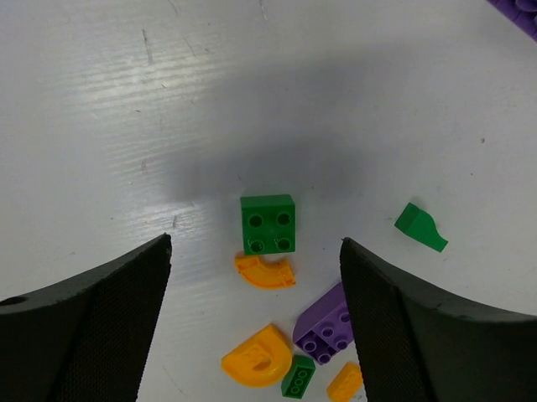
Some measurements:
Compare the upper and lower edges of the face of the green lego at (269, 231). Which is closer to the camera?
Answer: The upper edge
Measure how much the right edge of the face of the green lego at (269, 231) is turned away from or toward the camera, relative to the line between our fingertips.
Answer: Away from the camera by 8°
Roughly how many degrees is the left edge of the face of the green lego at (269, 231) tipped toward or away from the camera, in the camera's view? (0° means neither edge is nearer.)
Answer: Toward the camera by 8°
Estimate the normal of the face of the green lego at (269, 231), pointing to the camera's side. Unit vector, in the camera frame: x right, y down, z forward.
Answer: x=0.13, y=0.29, z=-0.95
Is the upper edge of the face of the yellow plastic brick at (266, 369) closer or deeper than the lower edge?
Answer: Closer
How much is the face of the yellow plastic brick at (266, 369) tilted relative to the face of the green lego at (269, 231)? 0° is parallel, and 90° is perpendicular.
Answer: 3°
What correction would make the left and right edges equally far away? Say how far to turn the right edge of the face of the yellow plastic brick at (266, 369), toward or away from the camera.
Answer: Turn it toward the camera by 5°
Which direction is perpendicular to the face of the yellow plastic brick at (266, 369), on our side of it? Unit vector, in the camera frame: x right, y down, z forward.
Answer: x=0.07, y=0.27, z=-0.96
